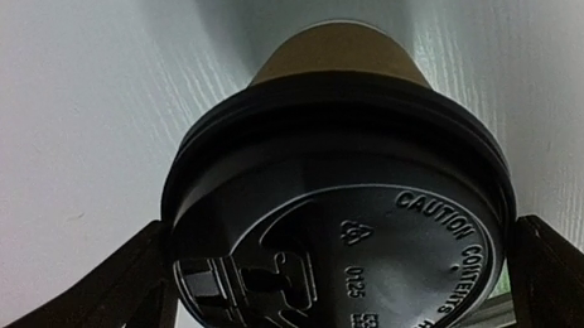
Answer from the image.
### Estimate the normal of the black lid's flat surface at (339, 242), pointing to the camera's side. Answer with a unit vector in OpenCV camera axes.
[-0.06, 0.54, -0.84]

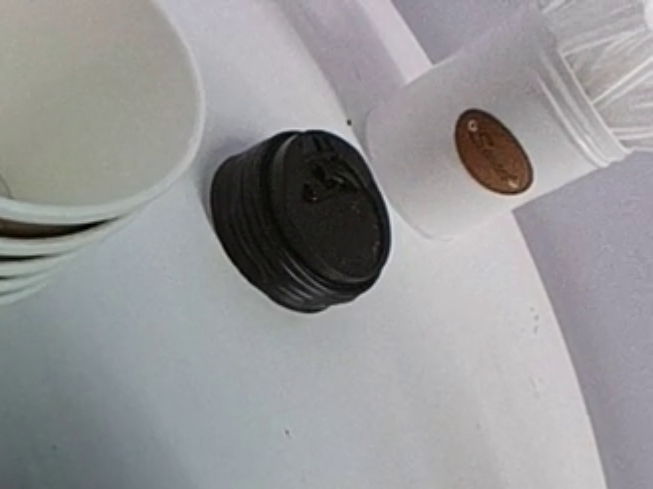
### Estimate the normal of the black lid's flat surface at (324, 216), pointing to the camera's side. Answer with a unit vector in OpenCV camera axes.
[0.68, -0.27, -0.68]

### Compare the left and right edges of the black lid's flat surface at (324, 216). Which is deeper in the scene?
Right

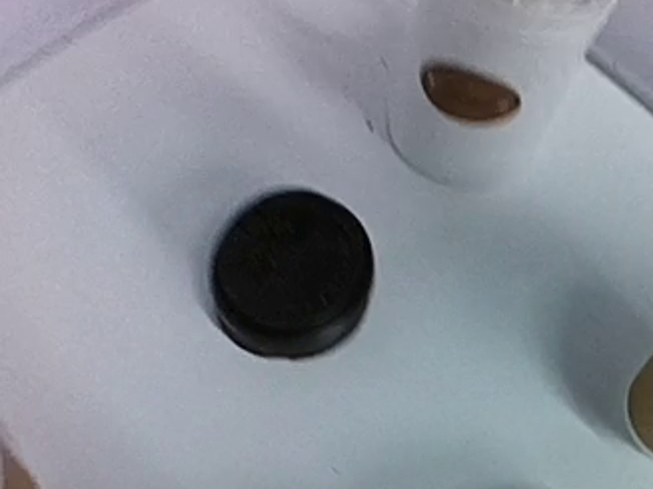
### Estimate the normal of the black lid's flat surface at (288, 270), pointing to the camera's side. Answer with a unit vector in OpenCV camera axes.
[0.03, -0.42, -0.91]

